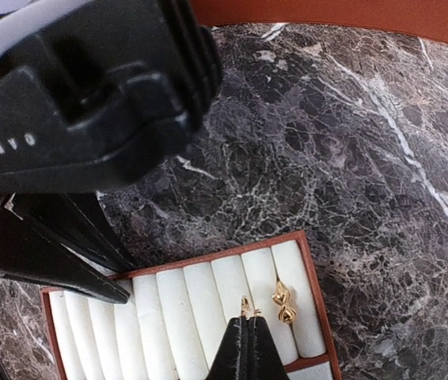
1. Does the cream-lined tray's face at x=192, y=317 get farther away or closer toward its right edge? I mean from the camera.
closer
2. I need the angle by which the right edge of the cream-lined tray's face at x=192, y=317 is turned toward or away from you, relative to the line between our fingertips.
toward by 6°
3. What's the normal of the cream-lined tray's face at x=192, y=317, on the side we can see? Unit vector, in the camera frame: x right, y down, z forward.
(-0.18, -0.33, -0.93)
